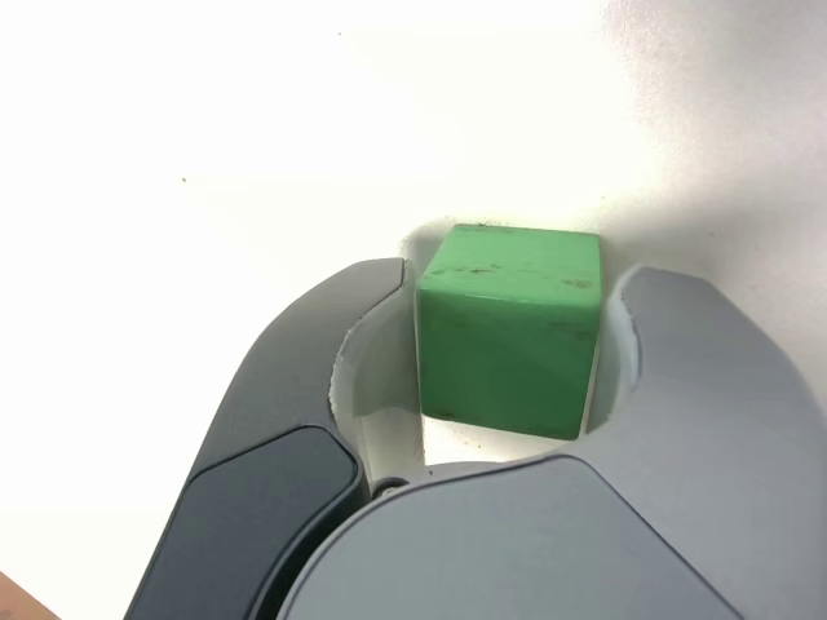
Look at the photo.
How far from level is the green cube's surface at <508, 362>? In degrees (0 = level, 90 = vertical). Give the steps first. Normal (right, down, forward): (-0.28, 0.42, -0.86)
Up: (-0.28, 0.49, -0.83)
Result: 4 degrees.
